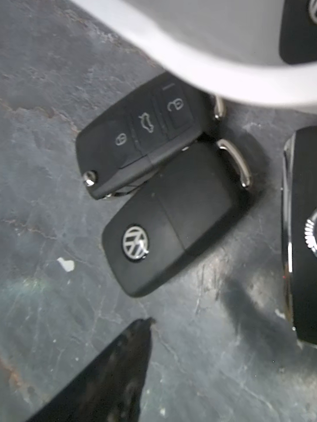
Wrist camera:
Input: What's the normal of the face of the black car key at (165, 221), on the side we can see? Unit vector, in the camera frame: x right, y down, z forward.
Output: [-0.61, 0.07, -0.79]
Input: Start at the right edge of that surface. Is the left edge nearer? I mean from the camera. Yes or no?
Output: No.
